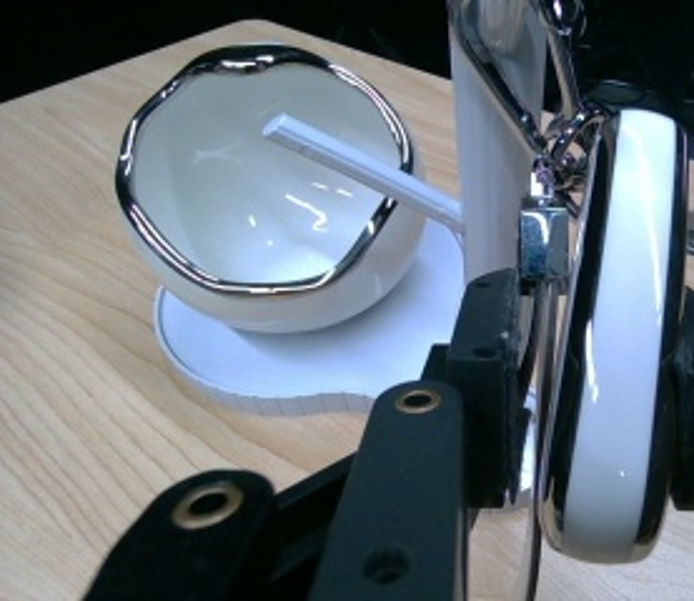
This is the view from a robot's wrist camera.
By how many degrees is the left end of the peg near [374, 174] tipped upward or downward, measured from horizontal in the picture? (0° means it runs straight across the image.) 26° upward
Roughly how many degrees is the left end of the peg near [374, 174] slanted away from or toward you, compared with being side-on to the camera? 7° toward me
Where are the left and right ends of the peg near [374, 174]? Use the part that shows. [267, 121] and [468, 220]
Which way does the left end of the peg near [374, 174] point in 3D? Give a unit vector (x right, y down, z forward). (-0.92, -0.37, -0.16)
